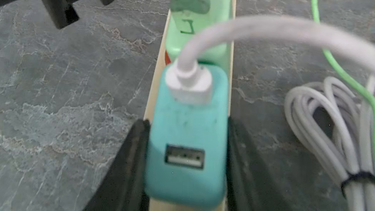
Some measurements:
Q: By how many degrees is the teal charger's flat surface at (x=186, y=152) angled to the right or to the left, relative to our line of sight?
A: 6° left
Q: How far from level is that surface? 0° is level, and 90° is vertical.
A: 14°
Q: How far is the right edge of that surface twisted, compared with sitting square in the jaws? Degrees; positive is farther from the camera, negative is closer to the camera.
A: -6
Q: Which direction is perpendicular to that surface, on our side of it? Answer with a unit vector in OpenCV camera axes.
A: x=-0.10, y=-0.01, z=-0.99
